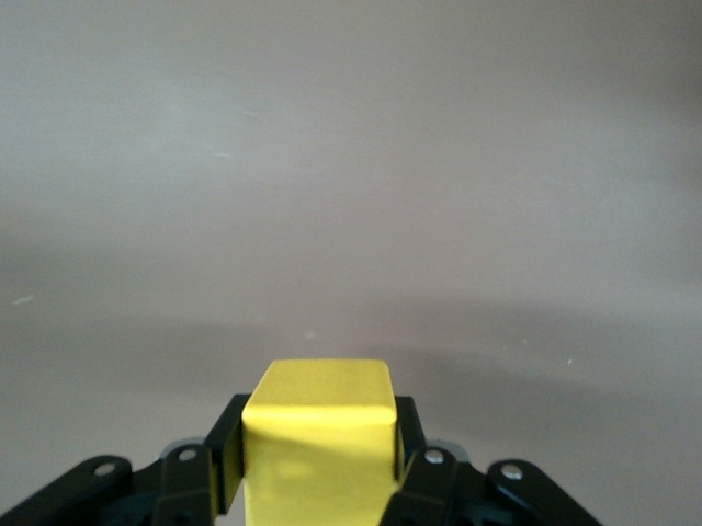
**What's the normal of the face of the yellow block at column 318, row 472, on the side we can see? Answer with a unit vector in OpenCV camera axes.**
x=0.01, y=0.08, z=-1.00

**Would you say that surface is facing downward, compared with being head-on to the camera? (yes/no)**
Yes.

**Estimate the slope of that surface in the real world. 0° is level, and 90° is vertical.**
4°.

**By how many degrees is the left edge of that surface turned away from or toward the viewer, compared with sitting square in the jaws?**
0°.

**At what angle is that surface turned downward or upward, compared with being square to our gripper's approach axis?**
2° up.

